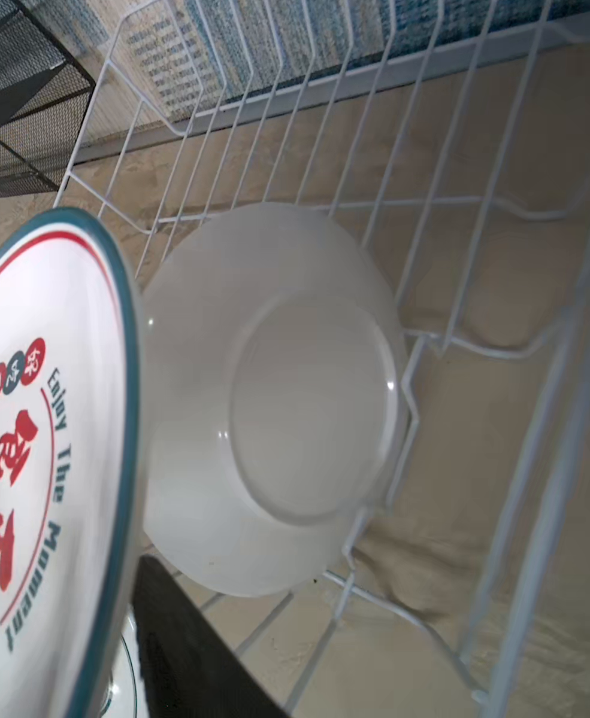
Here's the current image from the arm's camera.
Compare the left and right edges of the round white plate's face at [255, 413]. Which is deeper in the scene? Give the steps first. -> Normal (right, down, forward): x=0.78, y=0.08, z=-0.62
Result: The right edge
